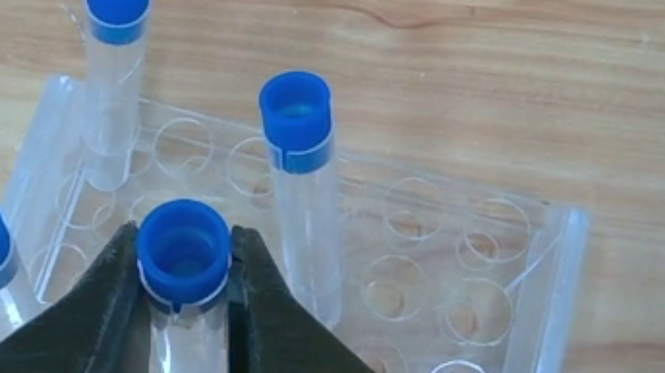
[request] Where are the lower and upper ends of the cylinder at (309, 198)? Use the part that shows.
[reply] (329, 328) and (290, 72)
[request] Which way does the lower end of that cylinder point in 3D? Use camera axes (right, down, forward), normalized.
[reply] (0.06, 0.52, 0.85)
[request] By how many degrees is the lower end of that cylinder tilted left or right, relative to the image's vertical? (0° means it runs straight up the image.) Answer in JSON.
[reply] {"direction": "right", "degrees": 9}
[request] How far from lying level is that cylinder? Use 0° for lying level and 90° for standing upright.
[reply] 73°
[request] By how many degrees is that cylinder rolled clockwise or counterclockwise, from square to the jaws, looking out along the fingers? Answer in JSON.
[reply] {"direction": "counterclockwise", "degrees": 9}
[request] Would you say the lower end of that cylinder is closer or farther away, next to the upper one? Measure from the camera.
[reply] farther away
